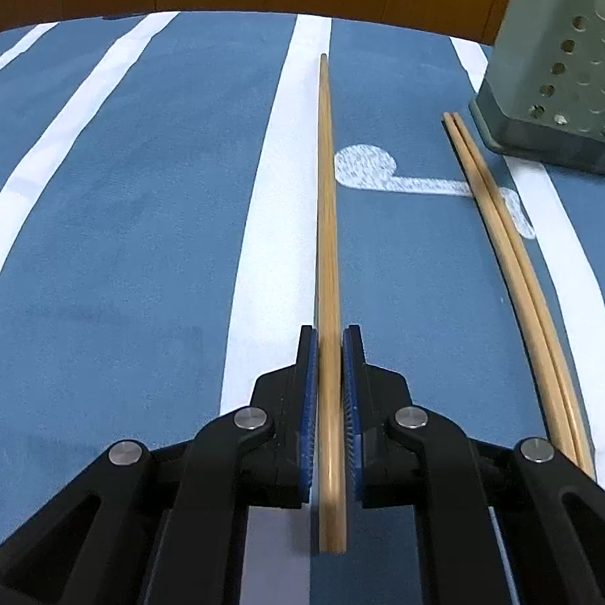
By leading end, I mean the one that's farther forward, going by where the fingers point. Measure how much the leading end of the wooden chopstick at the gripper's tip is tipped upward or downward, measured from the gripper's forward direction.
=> 34° upward
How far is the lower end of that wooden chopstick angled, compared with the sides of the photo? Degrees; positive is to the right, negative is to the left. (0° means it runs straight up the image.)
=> 1
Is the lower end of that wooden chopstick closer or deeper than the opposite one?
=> closer
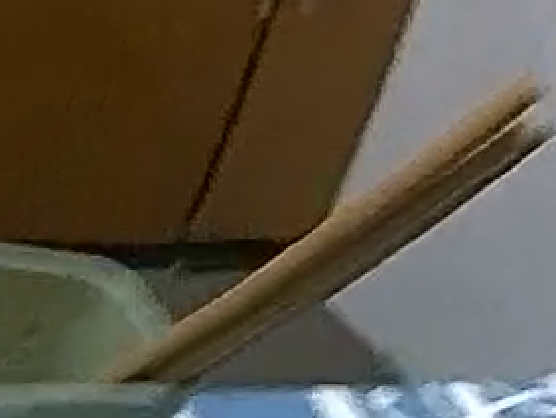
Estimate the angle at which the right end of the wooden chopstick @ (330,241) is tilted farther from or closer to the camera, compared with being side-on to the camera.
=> 18° closer to the camera
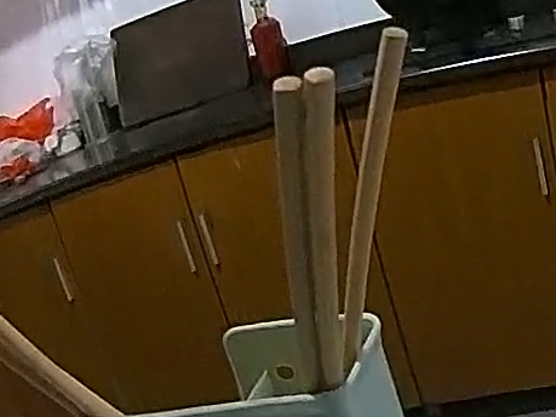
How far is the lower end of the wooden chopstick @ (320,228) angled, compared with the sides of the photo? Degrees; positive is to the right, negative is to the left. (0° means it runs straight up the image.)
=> 3
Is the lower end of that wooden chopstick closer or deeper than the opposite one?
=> deeper
